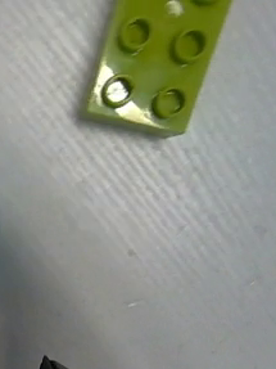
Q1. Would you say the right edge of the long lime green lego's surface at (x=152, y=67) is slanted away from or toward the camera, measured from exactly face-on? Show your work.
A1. Normal (right, down, forward): (0.20, 0.05, -0.98)
Result: Away

